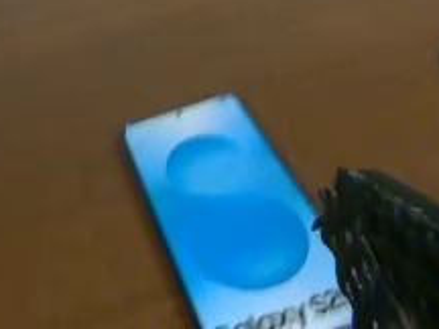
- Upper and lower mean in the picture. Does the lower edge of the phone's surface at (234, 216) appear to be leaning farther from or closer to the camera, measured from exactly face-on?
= Closer.
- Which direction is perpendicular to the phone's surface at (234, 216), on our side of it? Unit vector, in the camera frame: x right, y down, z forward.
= (-0.12, -0.69, -0.72)
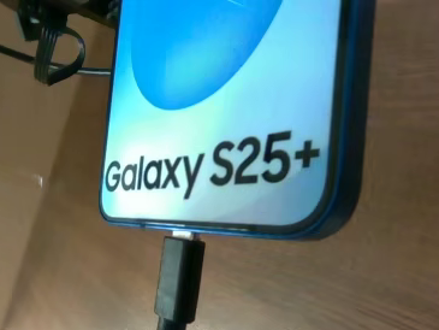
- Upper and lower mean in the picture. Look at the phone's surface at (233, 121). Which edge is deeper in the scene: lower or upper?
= Upper.
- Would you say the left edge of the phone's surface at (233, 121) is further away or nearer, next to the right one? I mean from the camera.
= Further away.
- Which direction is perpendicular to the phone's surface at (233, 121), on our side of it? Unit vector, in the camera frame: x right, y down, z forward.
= (-0.67, -0.19, -0.72)
